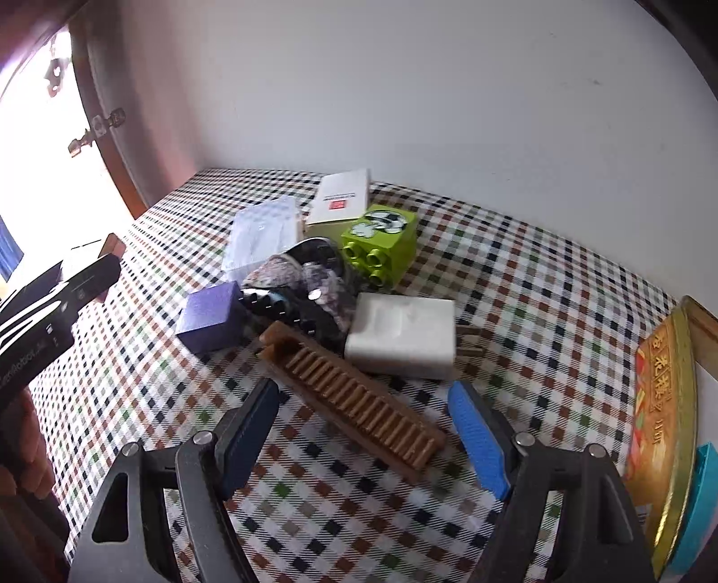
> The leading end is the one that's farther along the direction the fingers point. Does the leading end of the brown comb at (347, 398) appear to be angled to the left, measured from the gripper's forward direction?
Yes.
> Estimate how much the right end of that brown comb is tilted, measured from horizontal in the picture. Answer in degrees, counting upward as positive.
-37
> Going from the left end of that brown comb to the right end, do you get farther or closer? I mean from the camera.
Closer.
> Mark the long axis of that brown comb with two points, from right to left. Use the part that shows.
(434, 459) and (264, 331)
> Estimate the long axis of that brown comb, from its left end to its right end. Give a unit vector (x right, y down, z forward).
(0.77, 0.43, -0.47)
